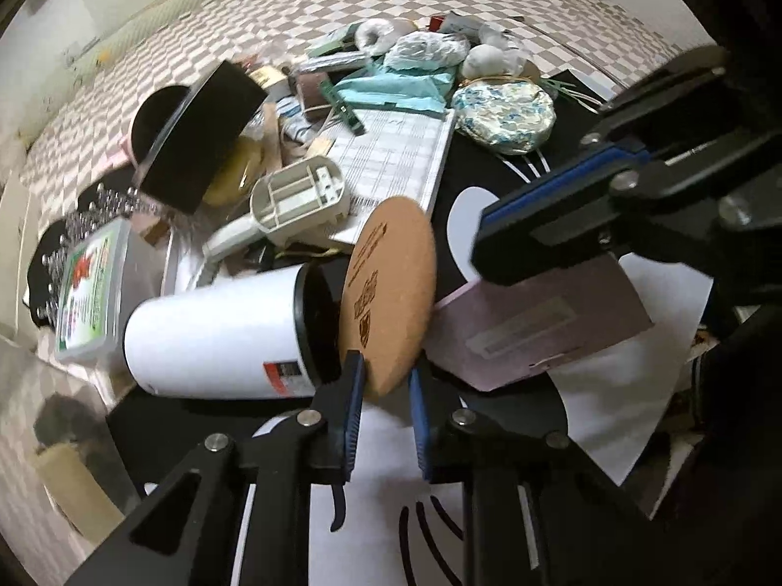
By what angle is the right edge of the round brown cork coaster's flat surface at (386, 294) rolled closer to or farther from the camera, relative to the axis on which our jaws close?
62° closer to the camera
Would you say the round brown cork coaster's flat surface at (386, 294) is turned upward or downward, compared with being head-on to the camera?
upward
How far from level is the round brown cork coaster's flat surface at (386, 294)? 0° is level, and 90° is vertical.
58°
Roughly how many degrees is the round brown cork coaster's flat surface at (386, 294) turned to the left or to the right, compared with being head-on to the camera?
63° to the left
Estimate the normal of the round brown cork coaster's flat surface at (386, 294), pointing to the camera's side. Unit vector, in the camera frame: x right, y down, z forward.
[-0.87, -0.19, -0.46]
